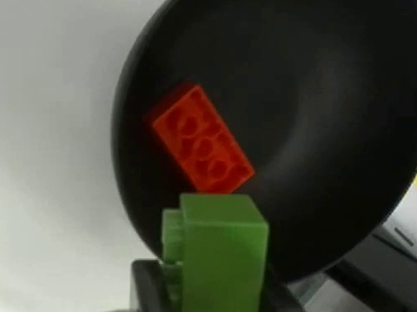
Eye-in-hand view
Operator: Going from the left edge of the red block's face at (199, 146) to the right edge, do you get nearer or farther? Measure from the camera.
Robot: farther
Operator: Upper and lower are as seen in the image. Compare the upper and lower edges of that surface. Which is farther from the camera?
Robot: the lower edge
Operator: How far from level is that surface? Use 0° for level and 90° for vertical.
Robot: 4 degrees
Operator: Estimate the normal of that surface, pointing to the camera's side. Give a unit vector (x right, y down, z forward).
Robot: (0.40, 0.19, -0.90)
